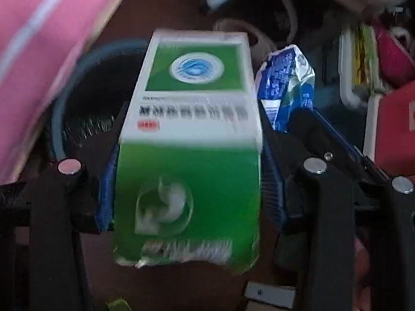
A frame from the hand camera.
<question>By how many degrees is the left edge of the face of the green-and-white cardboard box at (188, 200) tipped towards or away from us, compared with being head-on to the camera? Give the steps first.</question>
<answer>Normal (right, down, forward): (0.10, -0.03, -0.99)
Result: Towards us by 2 degrees</answer>
